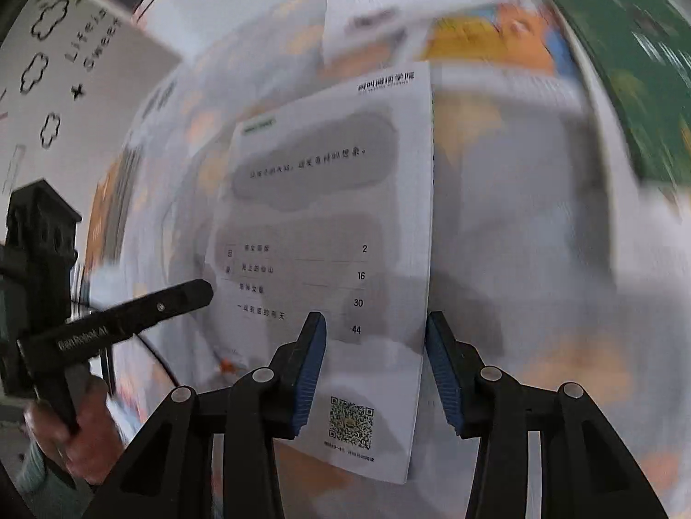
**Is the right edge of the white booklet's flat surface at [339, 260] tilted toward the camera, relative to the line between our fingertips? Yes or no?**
yes

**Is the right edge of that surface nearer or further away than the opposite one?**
nearer

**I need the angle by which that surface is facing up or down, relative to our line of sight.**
up by 8 deg

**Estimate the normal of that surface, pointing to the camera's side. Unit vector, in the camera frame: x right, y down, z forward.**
[-0.53, -0.12, -0.84]

